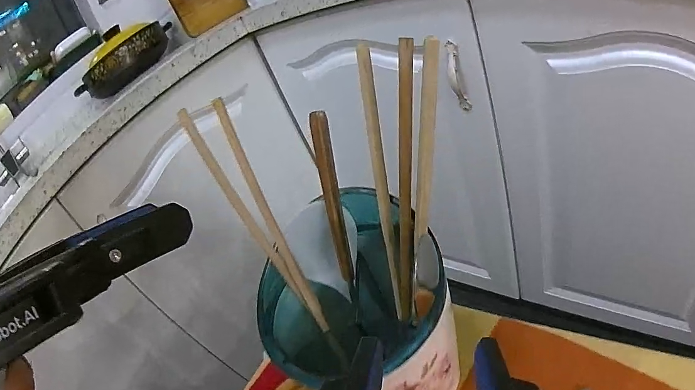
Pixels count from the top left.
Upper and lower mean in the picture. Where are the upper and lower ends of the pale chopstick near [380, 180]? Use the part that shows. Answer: [362, 42] and [400, 319]
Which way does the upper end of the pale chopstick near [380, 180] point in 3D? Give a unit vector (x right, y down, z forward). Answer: (-0.16, -0.95, -0.27)
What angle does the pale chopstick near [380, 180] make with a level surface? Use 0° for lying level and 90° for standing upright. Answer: 67 deg.
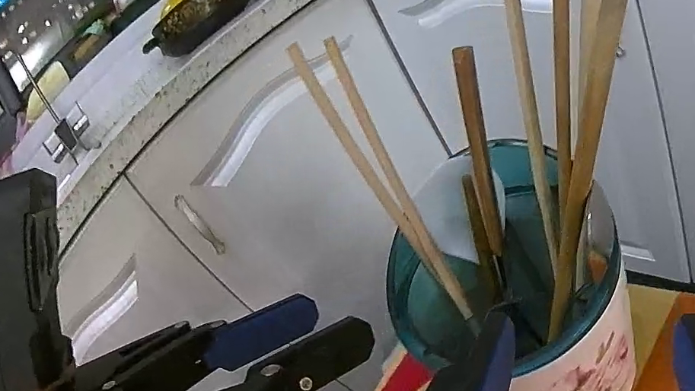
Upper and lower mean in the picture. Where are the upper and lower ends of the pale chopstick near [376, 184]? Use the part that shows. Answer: [289, 46] and [475, 315]
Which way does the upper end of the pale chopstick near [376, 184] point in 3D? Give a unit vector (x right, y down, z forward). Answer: (-0.59, -0.77, -0.24)
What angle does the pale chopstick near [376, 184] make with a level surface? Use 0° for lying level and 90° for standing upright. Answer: 77 deg.
